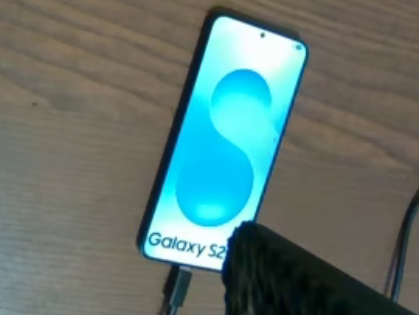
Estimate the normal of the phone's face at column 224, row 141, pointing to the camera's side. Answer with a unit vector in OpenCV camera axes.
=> x=0.55, y=0.25, z=-0.80
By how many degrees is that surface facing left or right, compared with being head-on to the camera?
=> right by 36°
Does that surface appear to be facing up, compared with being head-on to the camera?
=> no
